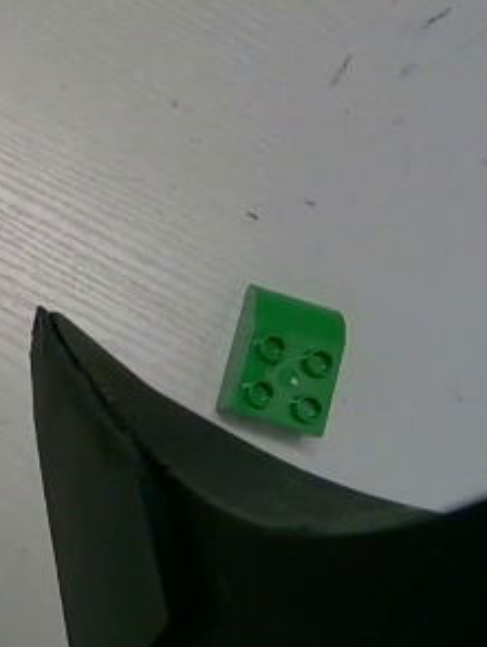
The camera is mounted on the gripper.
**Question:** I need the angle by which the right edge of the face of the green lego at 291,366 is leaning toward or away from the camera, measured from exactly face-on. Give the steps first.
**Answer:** Normal (right, down, forward): x=0.22, y=-0.14, z=-0.97
Result: 15 deg away from the camera

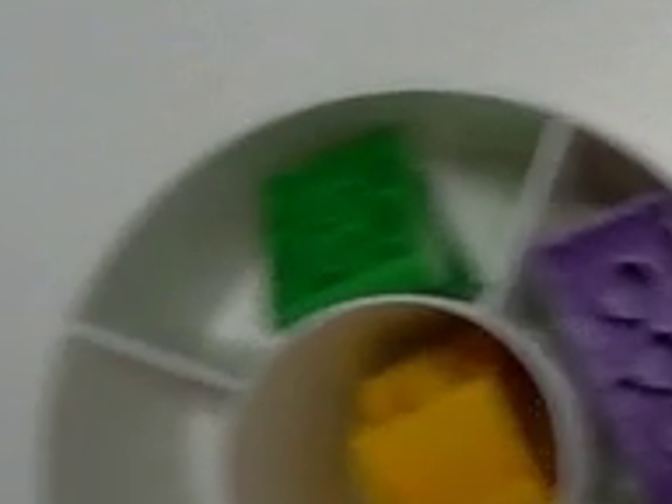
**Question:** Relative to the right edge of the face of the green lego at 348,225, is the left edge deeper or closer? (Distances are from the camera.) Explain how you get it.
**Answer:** Normal (right, down, forward): x=-0.42, y=-0.53, z=-0.74
Result: deeper

